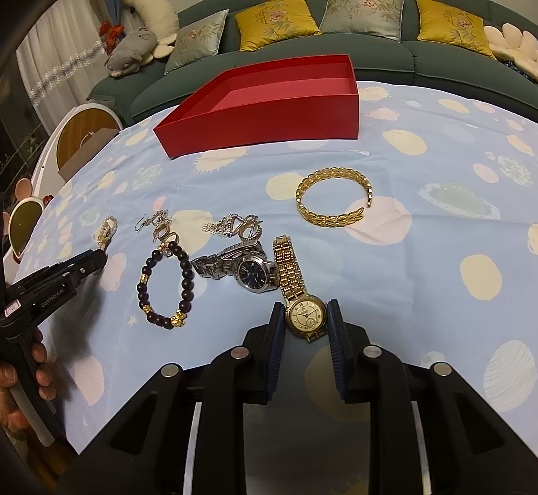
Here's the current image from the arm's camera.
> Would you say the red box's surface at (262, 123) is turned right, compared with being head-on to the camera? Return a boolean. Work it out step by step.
Normal (right, down, forward): (-0.20, 0.85, -0.49)
Result: false
